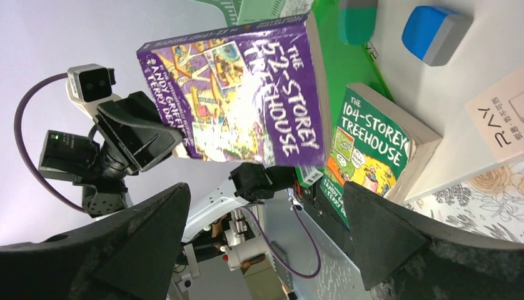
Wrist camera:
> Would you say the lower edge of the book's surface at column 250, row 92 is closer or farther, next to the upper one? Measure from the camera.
farther
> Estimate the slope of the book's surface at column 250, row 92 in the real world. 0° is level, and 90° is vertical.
43°
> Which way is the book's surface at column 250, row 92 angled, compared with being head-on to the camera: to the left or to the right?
to the left
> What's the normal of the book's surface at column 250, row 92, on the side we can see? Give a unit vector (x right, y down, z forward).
x=-0.45, y=0.51, z=-0.73
